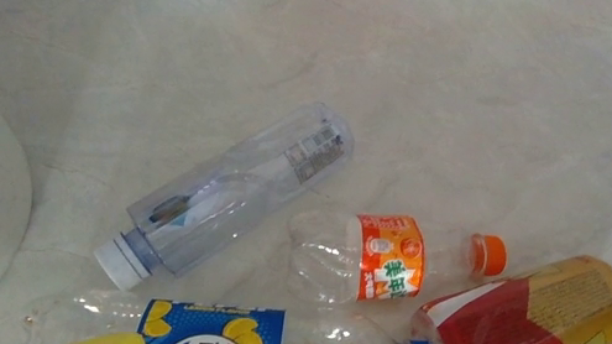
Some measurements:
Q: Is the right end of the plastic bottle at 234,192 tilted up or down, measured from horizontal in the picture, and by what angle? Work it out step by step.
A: Ends: right 345,121; left 107,273
Result: Up by 33°.
